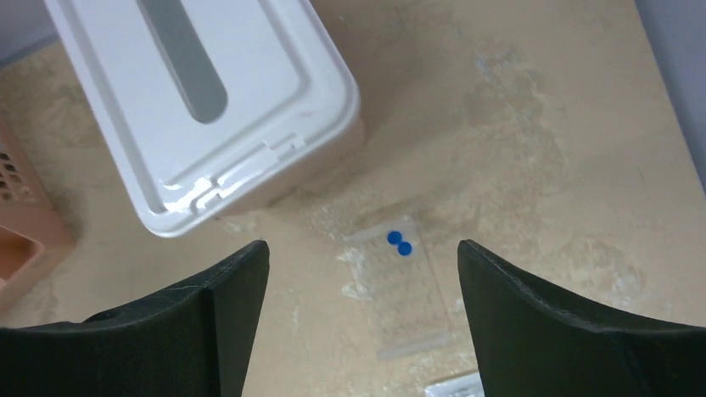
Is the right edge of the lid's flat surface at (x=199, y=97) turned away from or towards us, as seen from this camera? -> towards
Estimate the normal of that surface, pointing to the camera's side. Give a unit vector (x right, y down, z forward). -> x=-0.26, y=-0.06, z=-0.96
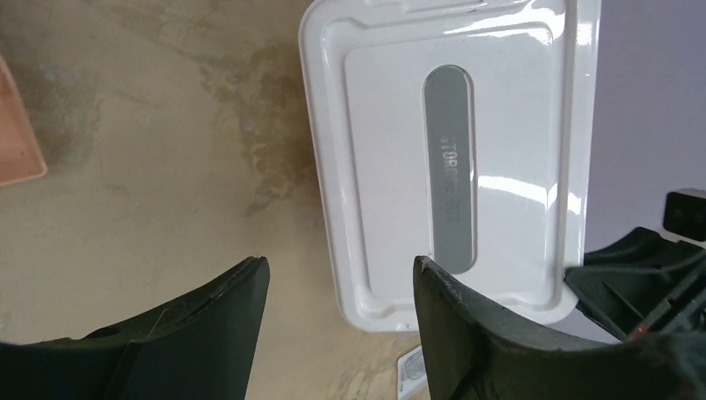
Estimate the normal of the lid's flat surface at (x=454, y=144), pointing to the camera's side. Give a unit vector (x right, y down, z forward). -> x=-0.09, y=0.27, z=-0.96
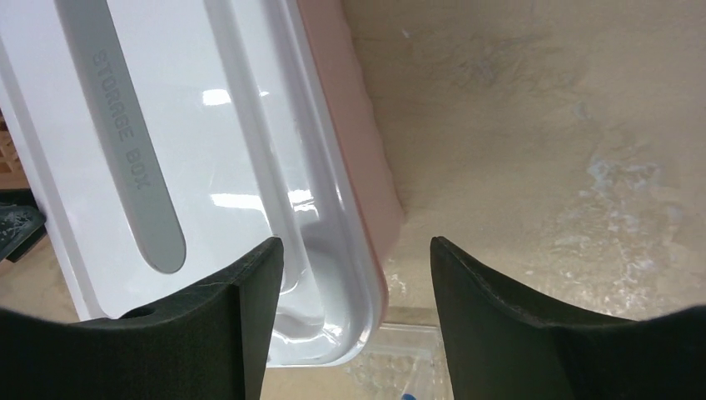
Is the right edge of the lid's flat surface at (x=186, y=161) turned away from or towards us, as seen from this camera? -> towards
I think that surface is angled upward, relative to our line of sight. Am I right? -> no
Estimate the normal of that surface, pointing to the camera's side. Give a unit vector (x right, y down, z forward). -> x=-0.36, y=0.20, z=-0.91
